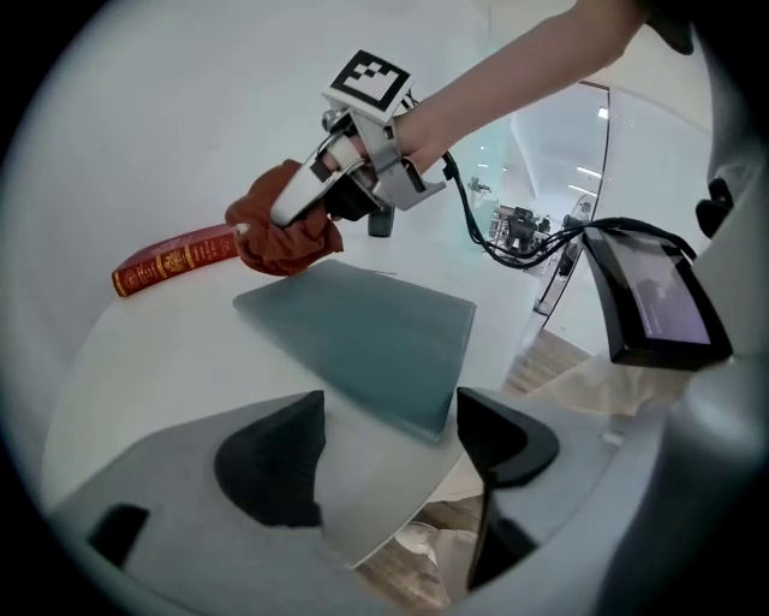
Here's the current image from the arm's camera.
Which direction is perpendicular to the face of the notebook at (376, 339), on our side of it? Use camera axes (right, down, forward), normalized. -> [0.09, -0.80, -0.59]
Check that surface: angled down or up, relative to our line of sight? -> up
